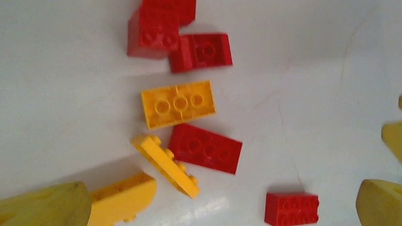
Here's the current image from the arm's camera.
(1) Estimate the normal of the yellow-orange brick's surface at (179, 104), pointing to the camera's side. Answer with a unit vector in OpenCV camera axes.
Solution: (0.45, -0.01, -0.89)
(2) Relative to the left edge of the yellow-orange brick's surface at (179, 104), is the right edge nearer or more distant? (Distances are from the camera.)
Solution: more distant
